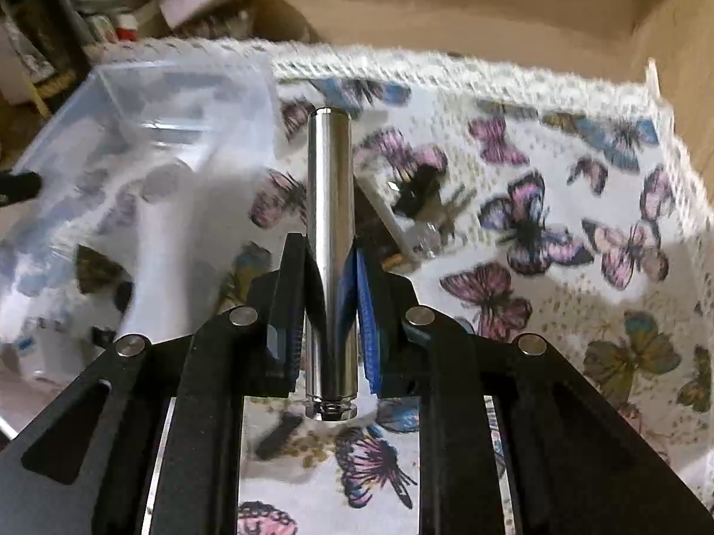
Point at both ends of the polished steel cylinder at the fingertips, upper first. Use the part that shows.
(331,107) and (333,420)
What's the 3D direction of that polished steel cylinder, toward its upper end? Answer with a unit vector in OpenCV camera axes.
(-0.02, -1.00, 0.08)
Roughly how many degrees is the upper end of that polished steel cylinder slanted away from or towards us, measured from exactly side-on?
6 degrees away
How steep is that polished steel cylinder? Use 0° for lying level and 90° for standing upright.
22 degrees
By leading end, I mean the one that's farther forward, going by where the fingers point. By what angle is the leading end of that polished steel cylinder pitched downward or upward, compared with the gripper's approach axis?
53 degrees up
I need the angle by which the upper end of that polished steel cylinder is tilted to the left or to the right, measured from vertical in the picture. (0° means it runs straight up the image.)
0 degrees
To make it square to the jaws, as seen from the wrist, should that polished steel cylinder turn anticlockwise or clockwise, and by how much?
0 degrees
